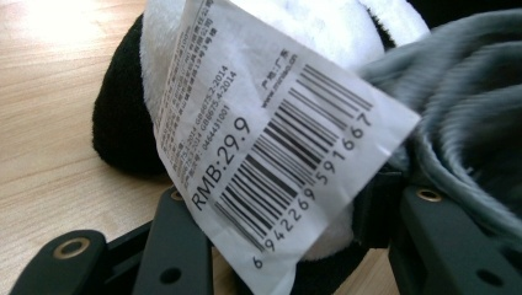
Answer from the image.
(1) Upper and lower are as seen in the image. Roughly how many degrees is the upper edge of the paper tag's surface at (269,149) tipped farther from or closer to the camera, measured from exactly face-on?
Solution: 7° closer.
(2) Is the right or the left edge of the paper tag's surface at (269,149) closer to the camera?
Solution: Right.
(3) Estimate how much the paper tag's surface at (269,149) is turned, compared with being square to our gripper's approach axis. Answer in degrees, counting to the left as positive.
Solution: 24
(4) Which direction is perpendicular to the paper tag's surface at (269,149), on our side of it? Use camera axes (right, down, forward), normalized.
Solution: [-0.40, 0.11, -0.91]
